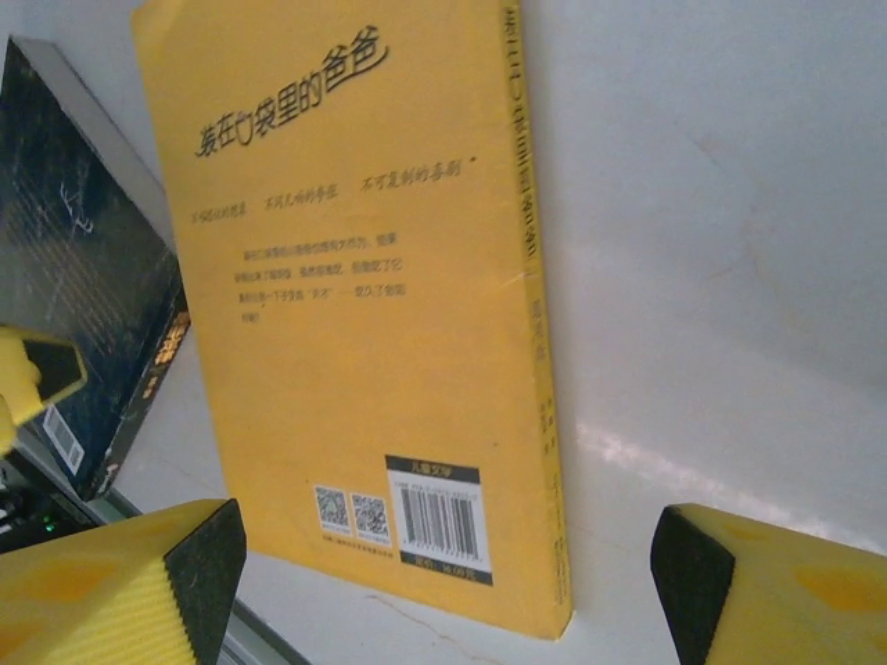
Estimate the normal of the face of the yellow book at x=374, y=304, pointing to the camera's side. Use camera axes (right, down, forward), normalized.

[-0.51, 0.23, -0.83]

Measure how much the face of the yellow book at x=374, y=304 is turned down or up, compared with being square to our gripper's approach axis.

11° up

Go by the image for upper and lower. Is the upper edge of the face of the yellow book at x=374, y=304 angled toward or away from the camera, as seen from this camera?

Toward the camera

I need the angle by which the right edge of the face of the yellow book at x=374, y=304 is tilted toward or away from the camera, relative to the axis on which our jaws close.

31° toward the camera

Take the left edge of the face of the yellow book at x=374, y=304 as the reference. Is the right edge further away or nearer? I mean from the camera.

Nearer

